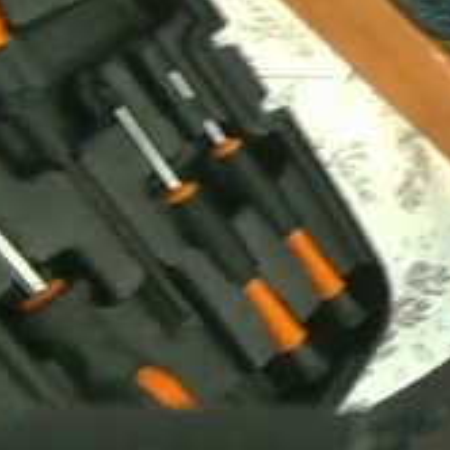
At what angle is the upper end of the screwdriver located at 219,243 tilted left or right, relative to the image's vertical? Left by 38°.
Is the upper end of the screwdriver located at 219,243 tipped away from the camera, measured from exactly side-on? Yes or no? No.
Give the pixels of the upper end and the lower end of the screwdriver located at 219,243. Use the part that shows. 115,108 and 320,374
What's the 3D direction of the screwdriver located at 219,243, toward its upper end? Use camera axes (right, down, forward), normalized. [-0.57, -0.80, -0.18]
